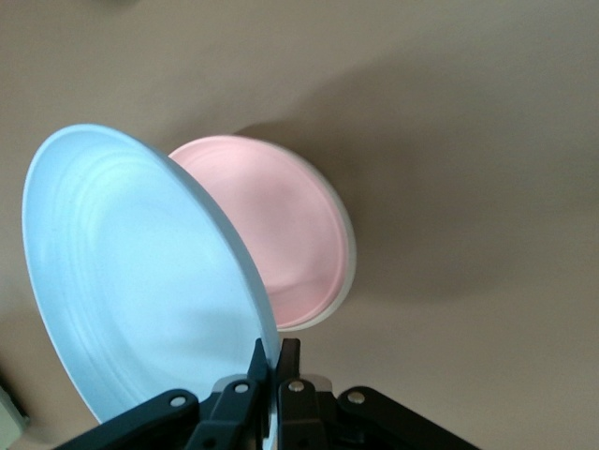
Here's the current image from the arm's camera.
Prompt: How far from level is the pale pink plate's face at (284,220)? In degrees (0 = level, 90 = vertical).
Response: 1°.

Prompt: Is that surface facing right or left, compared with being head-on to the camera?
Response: Left.

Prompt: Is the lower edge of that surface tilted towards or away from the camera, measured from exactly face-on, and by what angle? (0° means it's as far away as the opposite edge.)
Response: Away by 21°.

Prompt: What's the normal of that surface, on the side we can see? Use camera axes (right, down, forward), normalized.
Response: [-0.37, 0.33, -0.87]

